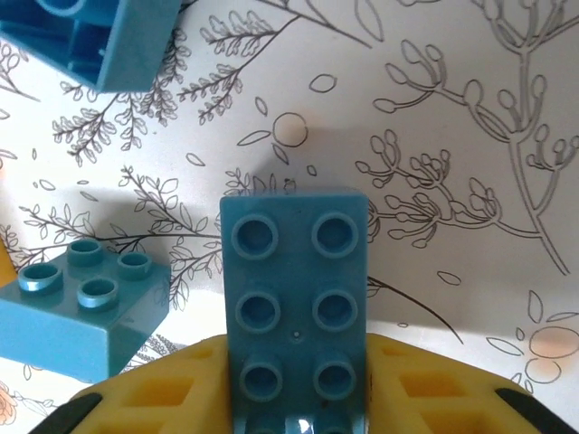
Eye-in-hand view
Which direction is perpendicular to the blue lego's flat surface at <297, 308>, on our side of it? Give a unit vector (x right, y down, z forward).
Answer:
[-0.02, 0.14, -0.99]
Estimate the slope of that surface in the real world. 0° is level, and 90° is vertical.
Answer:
14 degrees.
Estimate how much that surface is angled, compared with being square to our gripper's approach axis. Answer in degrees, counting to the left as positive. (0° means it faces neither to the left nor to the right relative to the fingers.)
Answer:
1
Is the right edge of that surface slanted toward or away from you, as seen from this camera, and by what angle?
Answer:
0 degrees.
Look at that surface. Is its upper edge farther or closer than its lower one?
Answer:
Closer.
